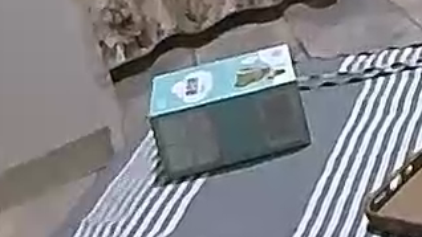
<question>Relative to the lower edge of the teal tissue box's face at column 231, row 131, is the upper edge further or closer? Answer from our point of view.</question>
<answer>Closer</answer>
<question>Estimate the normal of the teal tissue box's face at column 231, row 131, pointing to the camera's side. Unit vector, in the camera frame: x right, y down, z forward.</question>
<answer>(-0.05, 0.33, -0.94)</answer>
